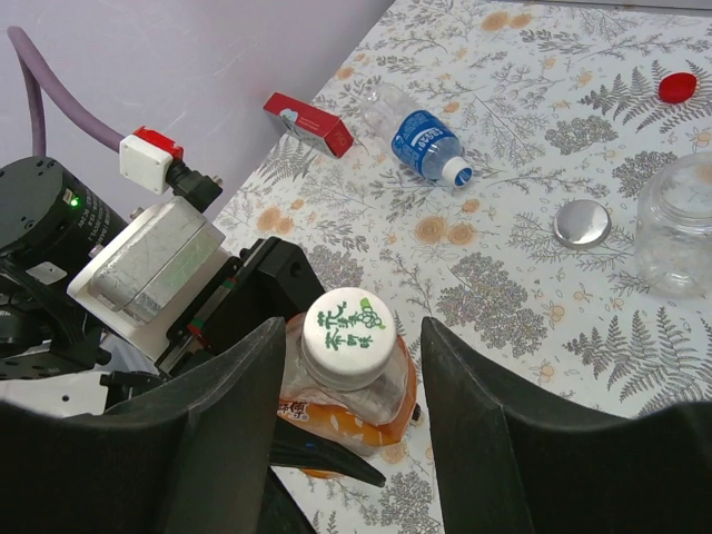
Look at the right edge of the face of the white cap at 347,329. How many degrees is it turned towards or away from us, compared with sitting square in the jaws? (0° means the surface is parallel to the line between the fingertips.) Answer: away by 1 deg
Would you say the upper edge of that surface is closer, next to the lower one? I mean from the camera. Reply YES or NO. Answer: NO
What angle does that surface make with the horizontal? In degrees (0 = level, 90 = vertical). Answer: 29 deg
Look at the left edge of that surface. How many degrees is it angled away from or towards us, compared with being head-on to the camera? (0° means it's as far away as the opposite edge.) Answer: 0 deg
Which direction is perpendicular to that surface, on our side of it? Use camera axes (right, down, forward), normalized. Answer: x=0.01, y=-0.45, z=-0.89
